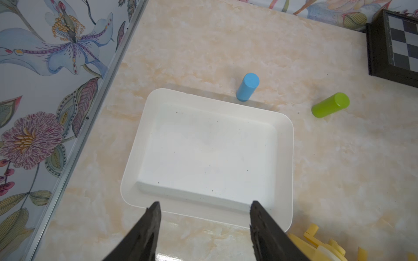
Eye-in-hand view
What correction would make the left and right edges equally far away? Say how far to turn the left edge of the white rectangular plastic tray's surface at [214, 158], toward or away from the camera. Turn it 7° away from the camera.
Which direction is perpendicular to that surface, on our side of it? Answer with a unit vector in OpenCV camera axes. [0.08, -0.25, -0.96]
